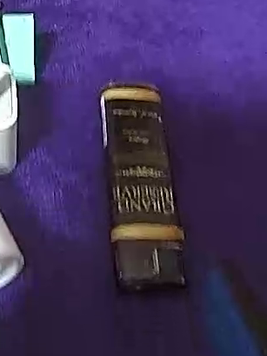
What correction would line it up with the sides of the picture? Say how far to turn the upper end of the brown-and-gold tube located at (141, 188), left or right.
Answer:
turn it right by 6 degrees
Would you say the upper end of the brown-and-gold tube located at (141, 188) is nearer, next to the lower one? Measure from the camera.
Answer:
no
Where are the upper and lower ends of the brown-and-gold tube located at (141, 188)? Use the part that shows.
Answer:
(131, 83) and (151, 292)
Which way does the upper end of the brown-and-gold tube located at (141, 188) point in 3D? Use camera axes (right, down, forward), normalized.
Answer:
[-0.08, -0.86, 0.50]
